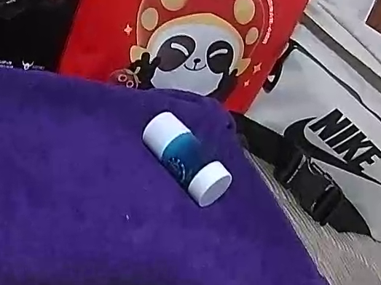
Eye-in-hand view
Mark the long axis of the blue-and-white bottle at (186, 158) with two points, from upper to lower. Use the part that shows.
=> (151, 120) and (219, 199)
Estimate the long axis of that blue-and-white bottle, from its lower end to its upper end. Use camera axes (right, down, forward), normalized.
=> (-0.62, -0.67, 0.41)
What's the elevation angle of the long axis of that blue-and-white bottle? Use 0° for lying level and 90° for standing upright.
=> 1 degree
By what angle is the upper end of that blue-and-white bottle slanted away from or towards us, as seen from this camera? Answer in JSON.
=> {"direction": "away", "degrees": 24}
